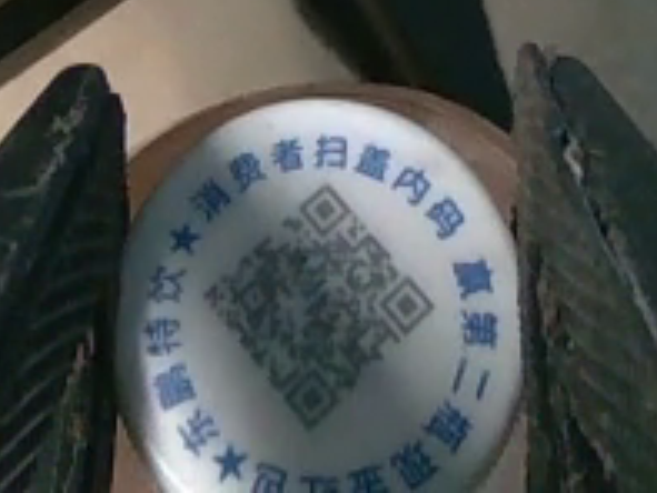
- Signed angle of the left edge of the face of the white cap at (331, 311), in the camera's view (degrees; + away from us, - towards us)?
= -1
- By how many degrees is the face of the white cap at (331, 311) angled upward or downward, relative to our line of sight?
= 8° up.
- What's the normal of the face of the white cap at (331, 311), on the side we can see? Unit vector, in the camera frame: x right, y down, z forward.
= x=0.02, y=-0.17, z=-0.98
